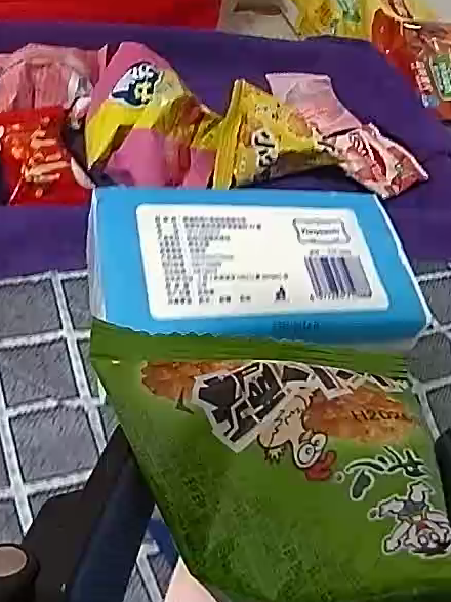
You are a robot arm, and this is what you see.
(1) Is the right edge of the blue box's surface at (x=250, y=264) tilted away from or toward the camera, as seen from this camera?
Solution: away
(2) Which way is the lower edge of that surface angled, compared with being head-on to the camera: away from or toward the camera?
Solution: toward
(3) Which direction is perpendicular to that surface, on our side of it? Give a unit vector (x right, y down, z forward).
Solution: [0.22, -0.57, -0.79]
